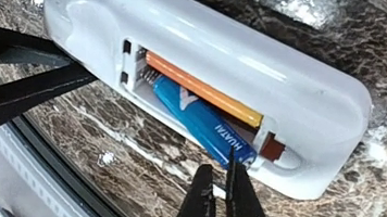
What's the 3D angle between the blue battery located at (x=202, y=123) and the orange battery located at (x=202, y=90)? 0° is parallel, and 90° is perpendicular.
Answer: 12 degrees
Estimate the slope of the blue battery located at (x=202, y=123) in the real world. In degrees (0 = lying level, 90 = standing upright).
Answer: 11 degrees
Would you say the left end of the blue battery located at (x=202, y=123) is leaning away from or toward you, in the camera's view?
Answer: away from me
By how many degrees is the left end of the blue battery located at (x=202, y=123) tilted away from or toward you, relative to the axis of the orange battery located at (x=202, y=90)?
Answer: 3 degrees away from me
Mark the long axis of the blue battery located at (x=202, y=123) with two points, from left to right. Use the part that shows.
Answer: (x=156, y=78) and (x=248, y=165)
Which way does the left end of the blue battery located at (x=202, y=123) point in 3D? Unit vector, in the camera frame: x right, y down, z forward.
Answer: x=-0.68, y=-0.66, z=0.33
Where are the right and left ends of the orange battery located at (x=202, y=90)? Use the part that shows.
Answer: (x=261, y=123) and (x=145, y=55)
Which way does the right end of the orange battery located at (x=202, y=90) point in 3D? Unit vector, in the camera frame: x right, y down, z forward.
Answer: x=0.81, y=0.50, z=-0.29
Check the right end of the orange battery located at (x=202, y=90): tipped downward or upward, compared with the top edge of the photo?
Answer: downward
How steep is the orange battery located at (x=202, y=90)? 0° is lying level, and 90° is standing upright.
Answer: 0 degrees
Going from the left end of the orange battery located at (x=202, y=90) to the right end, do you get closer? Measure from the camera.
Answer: yes
